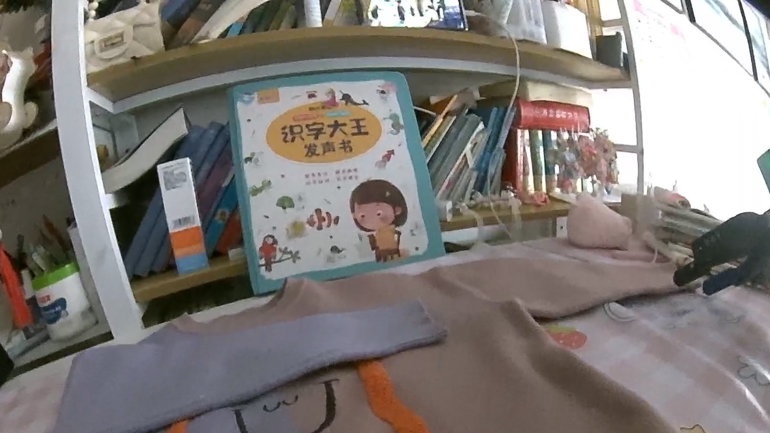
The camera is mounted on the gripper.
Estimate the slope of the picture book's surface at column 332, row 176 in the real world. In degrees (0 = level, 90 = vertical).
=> 69°.
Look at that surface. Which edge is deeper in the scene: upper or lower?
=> The upper edge.
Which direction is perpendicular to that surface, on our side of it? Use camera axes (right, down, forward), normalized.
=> (0.26, -0.23, -0.94)
